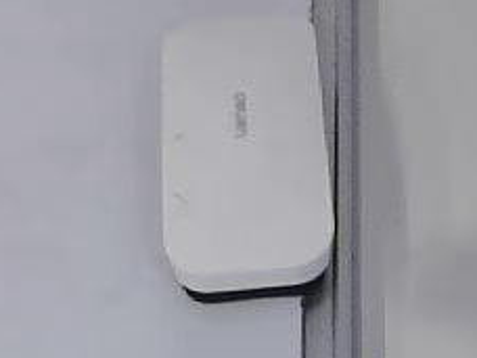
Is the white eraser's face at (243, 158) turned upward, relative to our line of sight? Yes.
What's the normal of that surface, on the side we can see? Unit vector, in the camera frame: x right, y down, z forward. [-0.08, -0.69, -0.72]
